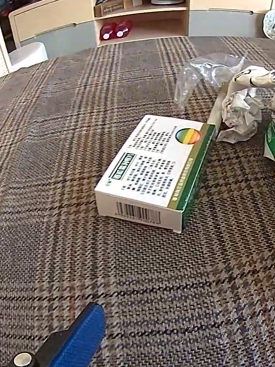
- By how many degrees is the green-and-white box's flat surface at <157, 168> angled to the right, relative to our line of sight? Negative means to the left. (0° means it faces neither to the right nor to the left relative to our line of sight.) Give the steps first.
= Normal (right, down, forward): [-0.15, -0.65, -0.74]
Result: -6
